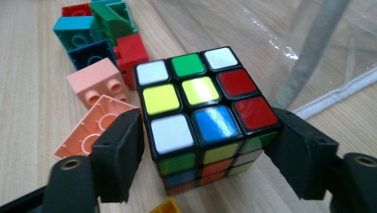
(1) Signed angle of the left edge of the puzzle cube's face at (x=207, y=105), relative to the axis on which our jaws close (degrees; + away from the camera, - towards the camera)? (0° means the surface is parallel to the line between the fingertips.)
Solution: -2
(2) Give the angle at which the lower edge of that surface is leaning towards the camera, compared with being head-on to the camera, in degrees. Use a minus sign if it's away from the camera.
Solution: 36
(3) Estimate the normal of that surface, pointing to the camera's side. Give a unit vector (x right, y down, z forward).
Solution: [0.04, -0.57, -0.82]
